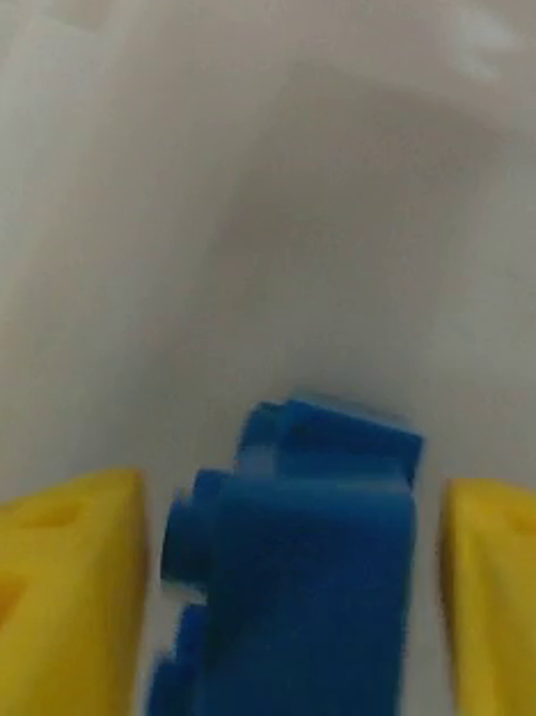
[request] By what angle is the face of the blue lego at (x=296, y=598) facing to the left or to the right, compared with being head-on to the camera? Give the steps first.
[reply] Normal (right, down, forward): x=-0.02, y=0.05, z=-1.00
Result: 0°
